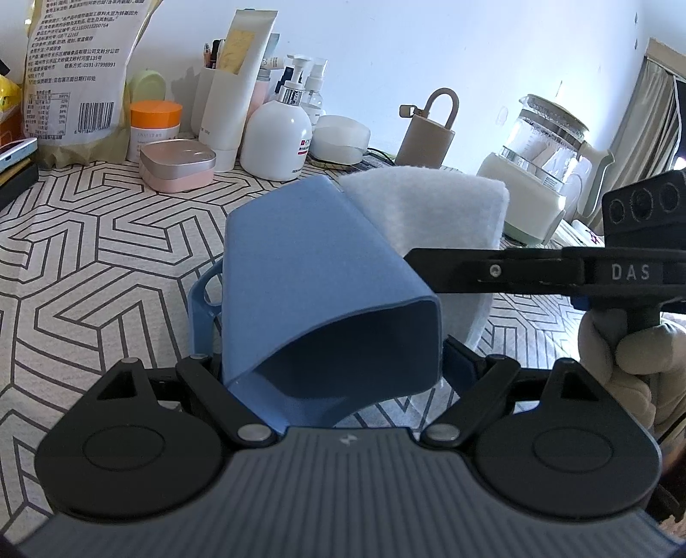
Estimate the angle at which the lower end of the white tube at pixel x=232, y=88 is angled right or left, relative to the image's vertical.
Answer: 13° left.
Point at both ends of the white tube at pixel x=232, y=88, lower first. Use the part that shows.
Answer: x=216, y=172 and x=254, y=6
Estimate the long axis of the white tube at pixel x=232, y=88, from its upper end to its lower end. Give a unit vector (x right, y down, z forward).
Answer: (-0.26, 0.83, 0.50)
